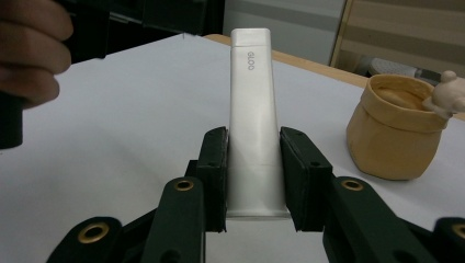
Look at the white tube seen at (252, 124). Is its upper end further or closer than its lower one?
further
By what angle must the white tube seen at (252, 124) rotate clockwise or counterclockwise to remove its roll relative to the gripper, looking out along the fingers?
turn it 1 degree clockwise
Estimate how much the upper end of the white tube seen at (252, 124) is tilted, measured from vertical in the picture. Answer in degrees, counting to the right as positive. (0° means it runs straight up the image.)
-3
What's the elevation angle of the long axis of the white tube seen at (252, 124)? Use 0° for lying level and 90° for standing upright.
29 degrees
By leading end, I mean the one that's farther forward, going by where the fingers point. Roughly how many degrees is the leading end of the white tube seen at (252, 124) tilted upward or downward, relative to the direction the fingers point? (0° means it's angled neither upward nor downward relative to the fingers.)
49 degrees upward
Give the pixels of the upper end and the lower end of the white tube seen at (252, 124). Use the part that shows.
(248, 28) and (257, 218)
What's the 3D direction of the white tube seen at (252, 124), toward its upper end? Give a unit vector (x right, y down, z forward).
[-0.01, -0.92, 0.39]
